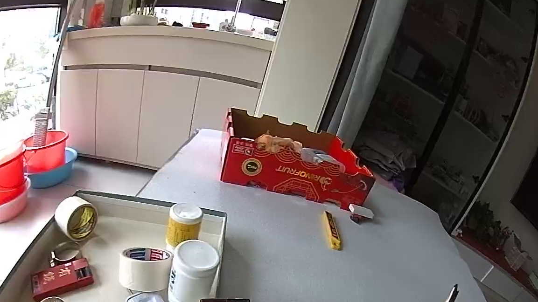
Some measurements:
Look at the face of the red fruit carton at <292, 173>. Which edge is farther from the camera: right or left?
the right edge
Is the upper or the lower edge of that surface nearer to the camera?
the upper edge
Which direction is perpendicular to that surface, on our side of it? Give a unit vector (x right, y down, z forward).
x=0.12, y=0.37, z=-0.92
